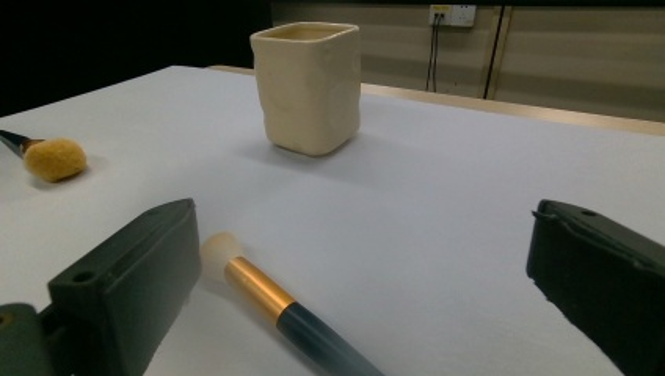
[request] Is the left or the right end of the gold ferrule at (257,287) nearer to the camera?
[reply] Right.
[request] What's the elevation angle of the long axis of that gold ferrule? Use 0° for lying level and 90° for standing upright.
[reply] 4 degrees.
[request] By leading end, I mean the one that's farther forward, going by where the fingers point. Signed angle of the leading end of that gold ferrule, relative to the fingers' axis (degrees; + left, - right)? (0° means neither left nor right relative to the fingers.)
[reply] 50
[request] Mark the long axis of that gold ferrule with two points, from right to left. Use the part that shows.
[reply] (285,311) and (229,263)
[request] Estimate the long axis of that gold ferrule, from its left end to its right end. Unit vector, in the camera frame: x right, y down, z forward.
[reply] x=0.75, y=0.39, z=-0.53
